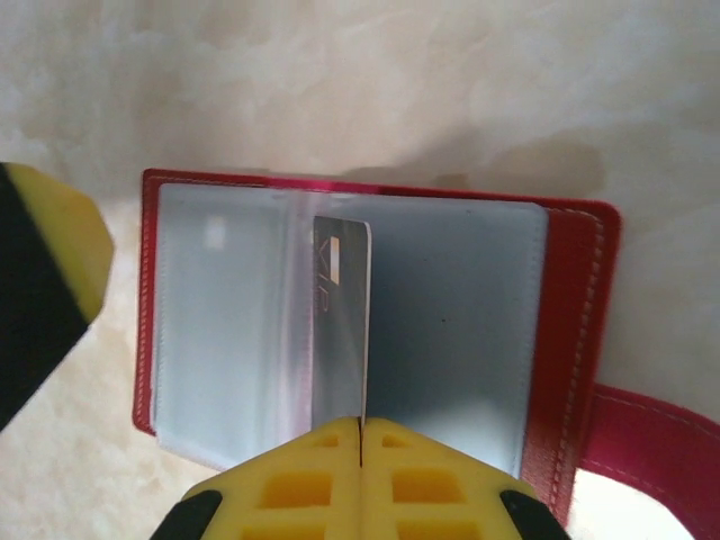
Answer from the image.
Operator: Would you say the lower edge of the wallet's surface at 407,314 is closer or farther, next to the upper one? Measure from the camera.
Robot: farther
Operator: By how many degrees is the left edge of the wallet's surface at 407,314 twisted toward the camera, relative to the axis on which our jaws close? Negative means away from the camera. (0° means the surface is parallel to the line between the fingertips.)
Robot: -29
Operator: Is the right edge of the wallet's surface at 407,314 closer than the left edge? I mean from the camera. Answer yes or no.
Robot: yes
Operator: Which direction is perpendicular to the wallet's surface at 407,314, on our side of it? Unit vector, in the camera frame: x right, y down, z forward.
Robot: [-0.48, 0.10, -0.87]
